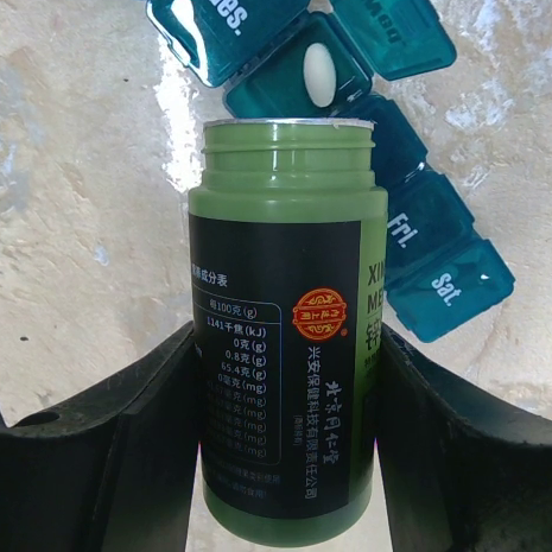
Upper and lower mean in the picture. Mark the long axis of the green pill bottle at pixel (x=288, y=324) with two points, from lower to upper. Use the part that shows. (x=293, y=546) and (x=284, y=119)
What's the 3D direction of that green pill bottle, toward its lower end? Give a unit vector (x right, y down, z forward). x=0.03, y=0.98, z=0.21
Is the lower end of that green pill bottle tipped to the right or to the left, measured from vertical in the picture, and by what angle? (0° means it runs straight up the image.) Right by 1 degree.
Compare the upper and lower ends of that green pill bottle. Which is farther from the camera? Lower.
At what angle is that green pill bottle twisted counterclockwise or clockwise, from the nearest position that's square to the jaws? CCW by 1 degree.
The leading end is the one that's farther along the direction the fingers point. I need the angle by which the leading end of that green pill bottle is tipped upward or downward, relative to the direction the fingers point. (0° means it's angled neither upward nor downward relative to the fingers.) Up by 52 degrees.
